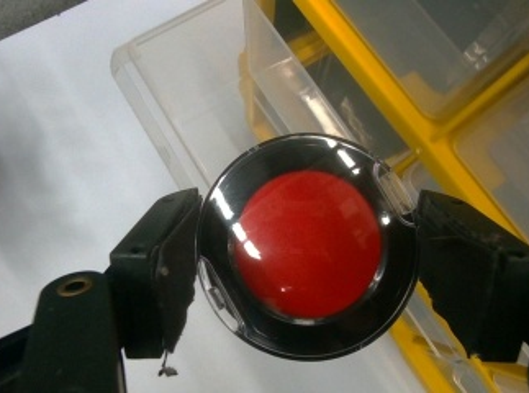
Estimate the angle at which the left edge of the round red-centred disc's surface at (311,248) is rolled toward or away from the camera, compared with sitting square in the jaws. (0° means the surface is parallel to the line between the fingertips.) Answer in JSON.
{"direction": "none", "degrees": 0}
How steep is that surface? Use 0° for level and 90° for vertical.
11°.
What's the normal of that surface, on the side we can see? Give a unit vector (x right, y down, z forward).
(-0.02, -0.08, -1.00)
